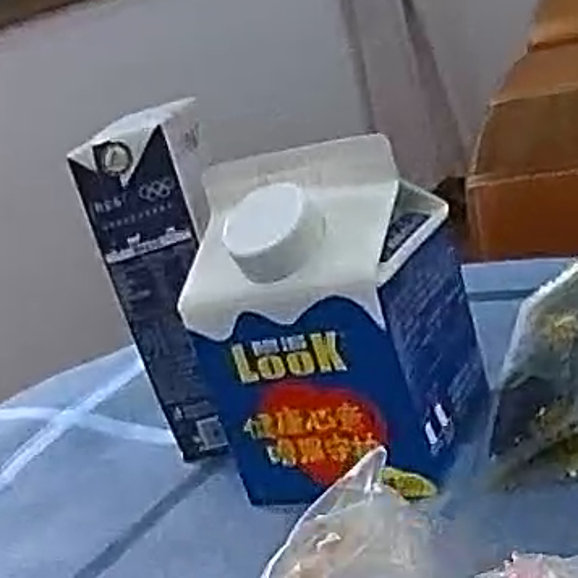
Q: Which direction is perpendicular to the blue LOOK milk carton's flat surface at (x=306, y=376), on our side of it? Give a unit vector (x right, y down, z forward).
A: [-0.40, 0.38, -0.84]
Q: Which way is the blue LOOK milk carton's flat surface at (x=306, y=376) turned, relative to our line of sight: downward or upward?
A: downward
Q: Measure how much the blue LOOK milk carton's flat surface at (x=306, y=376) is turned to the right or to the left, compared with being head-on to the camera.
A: 25 degrees to the left
